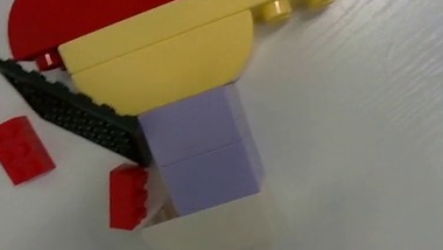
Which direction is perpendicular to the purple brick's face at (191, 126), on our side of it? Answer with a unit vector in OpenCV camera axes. x=-0.12, y=0.12, z=-0.99
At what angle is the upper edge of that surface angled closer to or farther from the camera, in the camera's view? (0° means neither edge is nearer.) closer by 7°
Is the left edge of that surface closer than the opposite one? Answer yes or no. no
